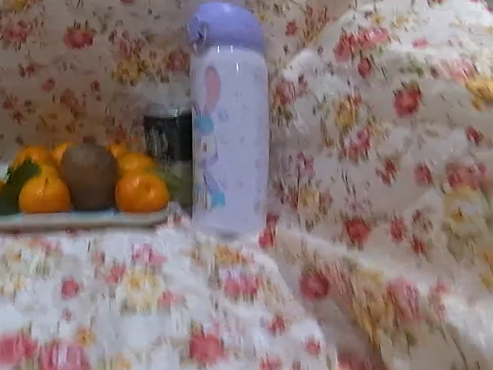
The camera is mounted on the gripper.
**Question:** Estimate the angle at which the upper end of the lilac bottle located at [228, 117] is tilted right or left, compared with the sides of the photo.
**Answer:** 3° left

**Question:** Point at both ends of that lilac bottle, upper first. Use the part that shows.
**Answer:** [218, 2] and [229, 235]

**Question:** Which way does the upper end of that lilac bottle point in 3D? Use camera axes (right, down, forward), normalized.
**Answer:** x=0.05, y=-0.99, z=-0.12

